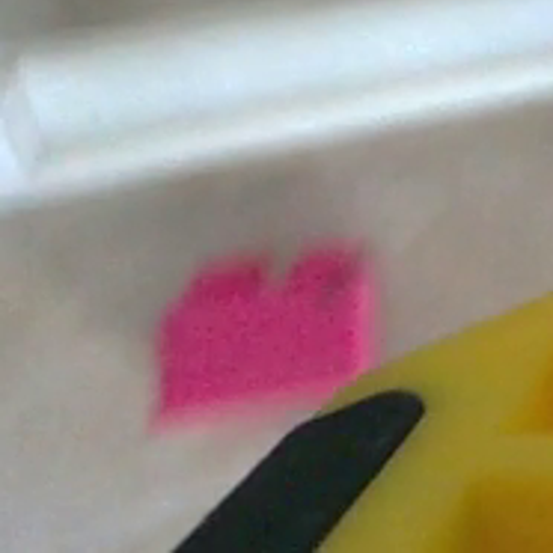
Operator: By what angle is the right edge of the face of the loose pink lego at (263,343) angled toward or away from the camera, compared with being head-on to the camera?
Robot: 10° toward the camera
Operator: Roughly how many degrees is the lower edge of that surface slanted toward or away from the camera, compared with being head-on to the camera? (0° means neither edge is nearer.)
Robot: 3° away from the camera
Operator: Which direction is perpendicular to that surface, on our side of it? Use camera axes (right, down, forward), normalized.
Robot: x=-0.17, y=0.01, z=-0.99
